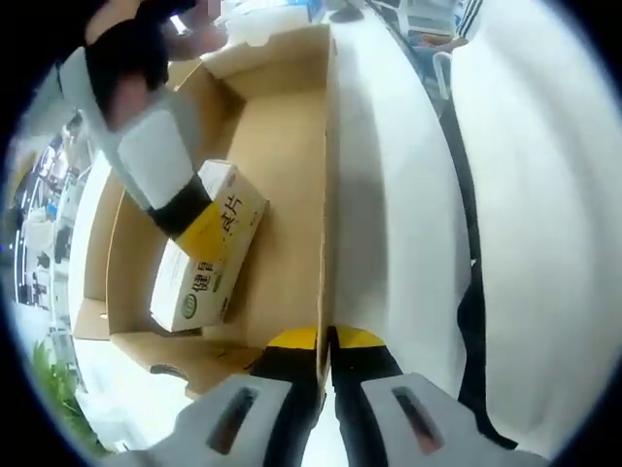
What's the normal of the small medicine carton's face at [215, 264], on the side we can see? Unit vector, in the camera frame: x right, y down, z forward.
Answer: (0.92, 0.30, -0.26)
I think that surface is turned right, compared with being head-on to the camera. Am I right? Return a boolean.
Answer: true
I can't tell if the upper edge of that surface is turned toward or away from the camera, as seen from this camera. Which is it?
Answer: toward the camera
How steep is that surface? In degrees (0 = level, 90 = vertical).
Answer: 88°
